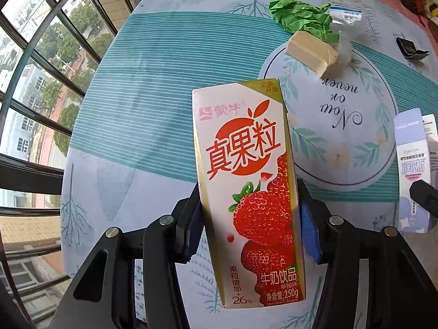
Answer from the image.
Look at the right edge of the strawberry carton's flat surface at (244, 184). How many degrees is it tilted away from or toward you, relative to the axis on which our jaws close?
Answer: toward by 1°
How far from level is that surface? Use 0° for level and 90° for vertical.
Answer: 6°
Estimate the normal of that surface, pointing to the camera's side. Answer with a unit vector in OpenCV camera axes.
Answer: (-0.17, -0.02, -0.99)
